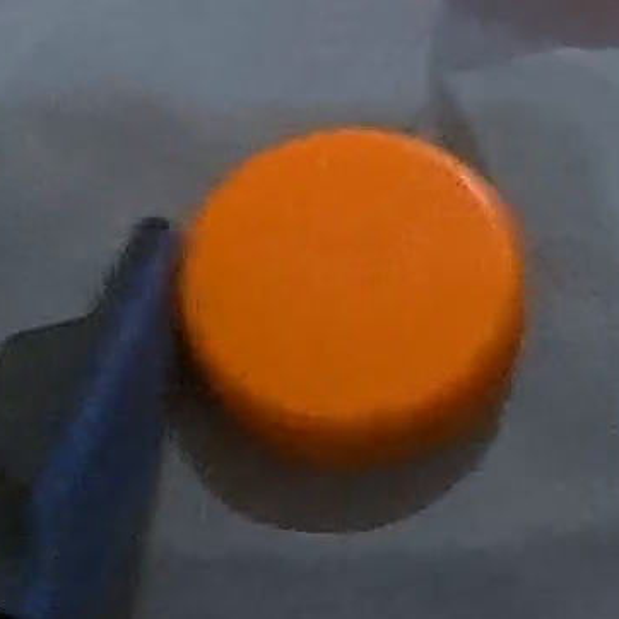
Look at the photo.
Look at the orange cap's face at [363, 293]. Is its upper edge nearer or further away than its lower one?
further away
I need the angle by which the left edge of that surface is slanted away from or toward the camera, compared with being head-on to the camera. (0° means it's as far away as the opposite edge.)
away by 2°
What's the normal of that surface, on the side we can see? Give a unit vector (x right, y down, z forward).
(-0.08, -0.41, -0.91)
